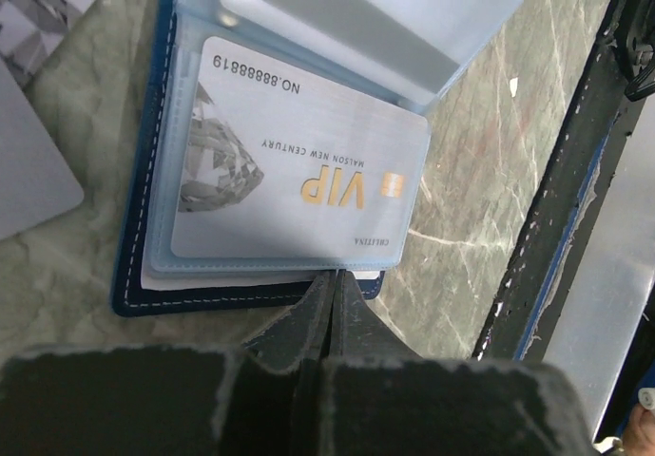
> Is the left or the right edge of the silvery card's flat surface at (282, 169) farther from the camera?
Right
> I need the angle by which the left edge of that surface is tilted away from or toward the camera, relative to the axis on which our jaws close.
40 degrees toward
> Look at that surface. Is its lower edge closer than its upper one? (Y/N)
N
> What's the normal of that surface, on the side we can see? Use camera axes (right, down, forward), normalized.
[0.59, 0.30, -0.75]
